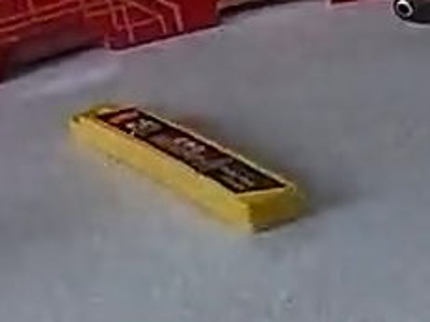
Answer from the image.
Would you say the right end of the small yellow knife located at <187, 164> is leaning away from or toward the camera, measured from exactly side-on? toward
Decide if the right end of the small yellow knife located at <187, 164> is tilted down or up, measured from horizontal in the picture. down
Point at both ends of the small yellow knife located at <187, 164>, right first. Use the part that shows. <296, 222> and <76, 110>
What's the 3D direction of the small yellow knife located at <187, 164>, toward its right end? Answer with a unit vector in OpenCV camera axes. x=0.51, y=0.28, z=-0.81
